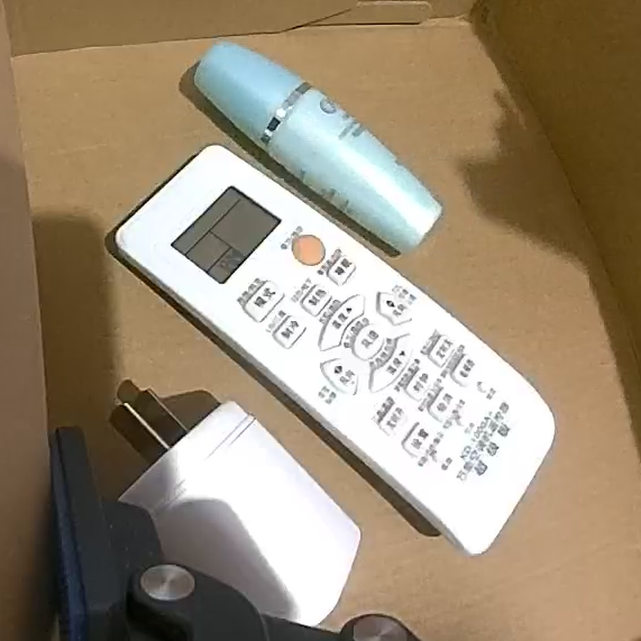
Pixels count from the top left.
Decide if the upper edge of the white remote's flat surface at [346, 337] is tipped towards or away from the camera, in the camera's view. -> Away.
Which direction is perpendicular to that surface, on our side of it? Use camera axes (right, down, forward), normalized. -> x=0.21, y=-0.42, z=-0.88
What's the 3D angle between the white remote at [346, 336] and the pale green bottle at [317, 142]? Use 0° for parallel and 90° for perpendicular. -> 7 degrees.
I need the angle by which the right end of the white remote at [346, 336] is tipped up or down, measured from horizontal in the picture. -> Down by 40 degrees.
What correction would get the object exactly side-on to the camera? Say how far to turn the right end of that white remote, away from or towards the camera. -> Turn it away from the camera by 4 degrees.
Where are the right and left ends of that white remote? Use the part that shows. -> [530, 499] and [148, 184]
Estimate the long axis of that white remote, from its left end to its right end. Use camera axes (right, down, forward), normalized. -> x=0.78, y=0.61, z=-0.11
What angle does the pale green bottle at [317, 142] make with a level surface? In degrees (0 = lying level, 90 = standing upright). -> 0 degrees.
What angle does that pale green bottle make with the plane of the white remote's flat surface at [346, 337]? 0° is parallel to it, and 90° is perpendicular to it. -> 7 degrees.
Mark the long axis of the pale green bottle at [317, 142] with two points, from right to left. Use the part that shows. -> [424, 239] and [204, 52]
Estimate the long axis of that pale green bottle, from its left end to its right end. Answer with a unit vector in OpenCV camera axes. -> x=0.72, y=0.69, z=-0.02
